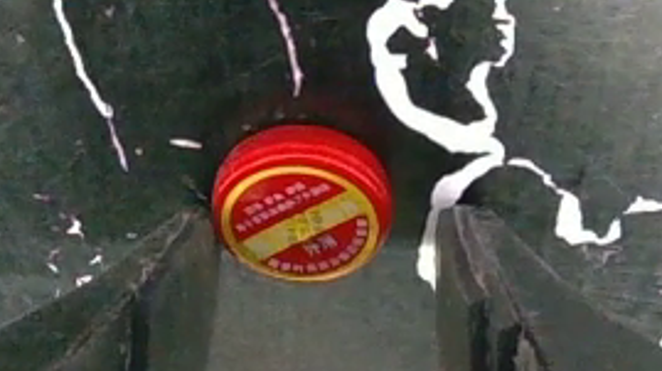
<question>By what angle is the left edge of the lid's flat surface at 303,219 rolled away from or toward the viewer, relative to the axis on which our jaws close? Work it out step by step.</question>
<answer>Normal (right, down, forward): (-0.01, 0.63, -0.77)
Line between the fingertips: (1.00, 0.00, -0.02)
Result: 0°</answer>
